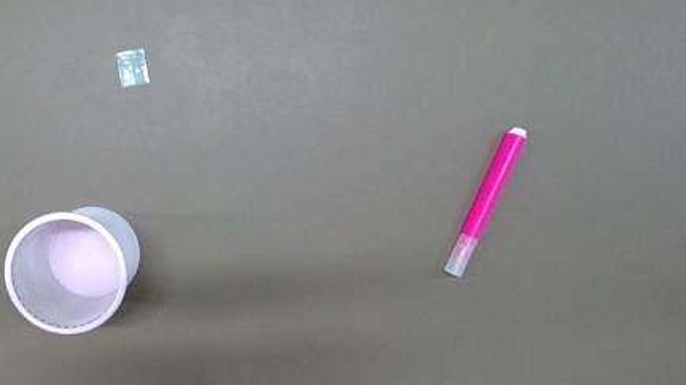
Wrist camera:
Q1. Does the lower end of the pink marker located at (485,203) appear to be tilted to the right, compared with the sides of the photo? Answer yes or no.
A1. no

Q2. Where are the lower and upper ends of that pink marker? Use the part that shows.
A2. (451,274) and (520,128)

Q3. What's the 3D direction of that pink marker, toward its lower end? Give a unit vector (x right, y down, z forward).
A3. [-0.37, 0.93, 0.05]

